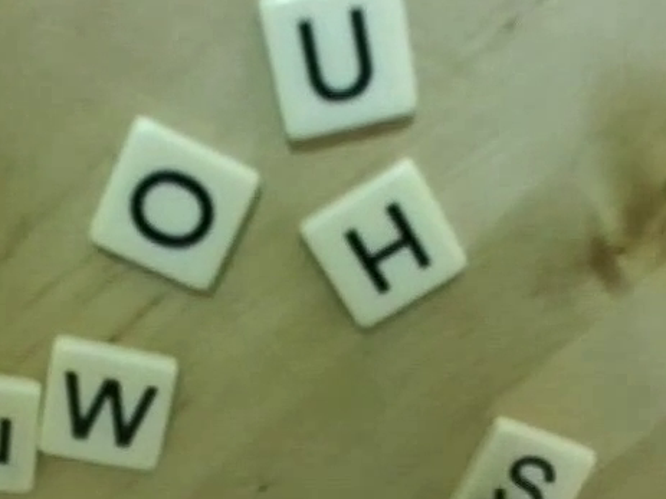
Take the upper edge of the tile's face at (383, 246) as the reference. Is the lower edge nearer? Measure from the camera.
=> Nope.
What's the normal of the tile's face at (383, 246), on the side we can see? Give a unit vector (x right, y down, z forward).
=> x=0.12, y=0.29, z=-0.95
